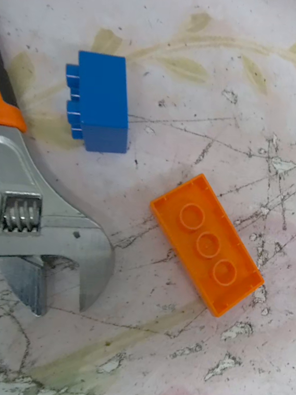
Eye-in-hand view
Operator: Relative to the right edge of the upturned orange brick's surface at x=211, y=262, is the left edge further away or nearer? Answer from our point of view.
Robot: Nearer.
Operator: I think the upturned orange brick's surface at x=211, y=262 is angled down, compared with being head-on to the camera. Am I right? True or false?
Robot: False.
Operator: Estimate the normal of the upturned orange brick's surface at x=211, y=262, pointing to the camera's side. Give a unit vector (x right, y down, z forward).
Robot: [0.09, -0.32, -0.94]
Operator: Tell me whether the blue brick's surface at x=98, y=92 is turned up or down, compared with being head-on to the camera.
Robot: Up.
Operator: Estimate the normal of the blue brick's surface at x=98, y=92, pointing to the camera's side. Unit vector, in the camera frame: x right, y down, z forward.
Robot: [0.06, -0.25, -0.97]
